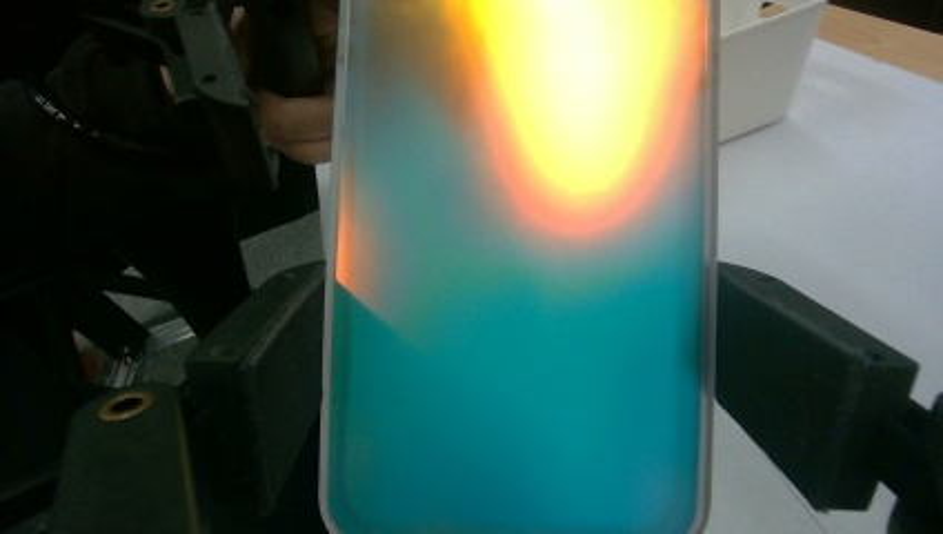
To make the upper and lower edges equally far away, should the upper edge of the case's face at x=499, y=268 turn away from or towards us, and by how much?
Turn it towards us by 1°
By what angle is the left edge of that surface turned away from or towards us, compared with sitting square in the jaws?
Away from us by 5°
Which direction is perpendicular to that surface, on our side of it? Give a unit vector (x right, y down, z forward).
(-0.09, -0.02, -1.00)
